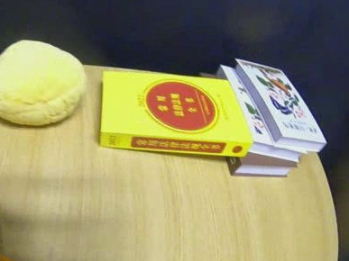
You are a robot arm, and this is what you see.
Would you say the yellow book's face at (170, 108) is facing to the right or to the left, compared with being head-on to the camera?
right
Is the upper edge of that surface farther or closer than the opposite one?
farther
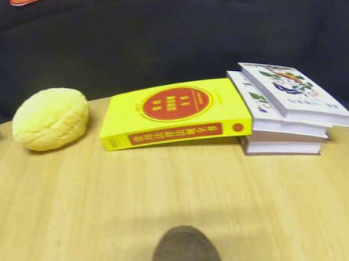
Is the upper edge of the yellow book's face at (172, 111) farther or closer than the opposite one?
farther
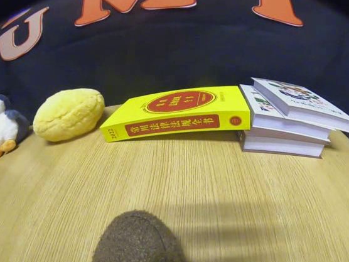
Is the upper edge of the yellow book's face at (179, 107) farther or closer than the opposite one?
farther
